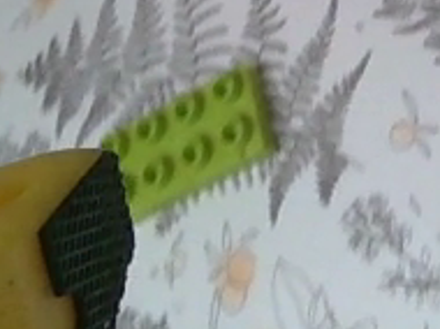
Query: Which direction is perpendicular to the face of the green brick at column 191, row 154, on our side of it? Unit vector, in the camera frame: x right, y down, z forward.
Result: x=-0.56, y=-0.17, z=-0.81
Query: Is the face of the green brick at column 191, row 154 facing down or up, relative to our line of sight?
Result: Up.
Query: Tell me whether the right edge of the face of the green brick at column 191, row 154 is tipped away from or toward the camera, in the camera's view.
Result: Toward.
